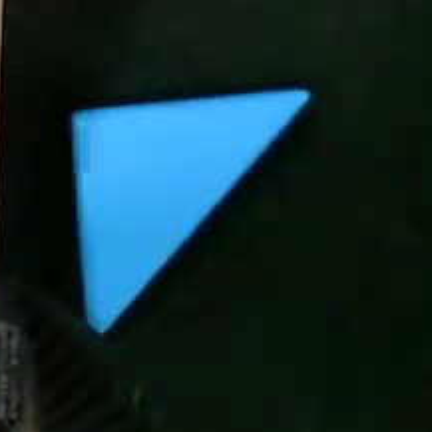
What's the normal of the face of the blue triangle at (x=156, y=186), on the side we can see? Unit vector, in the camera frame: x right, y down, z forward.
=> (0.13, 0.24, -0.96)
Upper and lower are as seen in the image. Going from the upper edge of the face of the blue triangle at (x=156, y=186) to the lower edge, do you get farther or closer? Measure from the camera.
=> Farther.
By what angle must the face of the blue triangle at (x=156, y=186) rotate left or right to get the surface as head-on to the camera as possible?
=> Turn it 4 degrees left.
